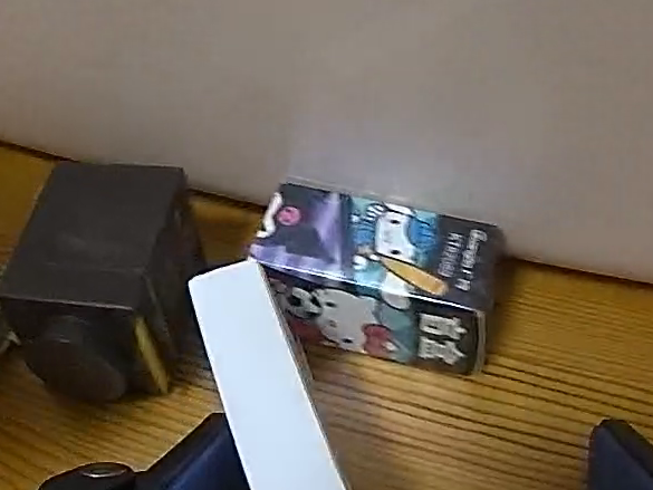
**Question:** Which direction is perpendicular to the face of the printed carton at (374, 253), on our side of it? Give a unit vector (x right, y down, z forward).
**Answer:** (-0.07, -0.62, -0.78)

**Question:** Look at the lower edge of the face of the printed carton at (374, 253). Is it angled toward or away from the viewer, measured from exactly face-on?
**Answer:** toward

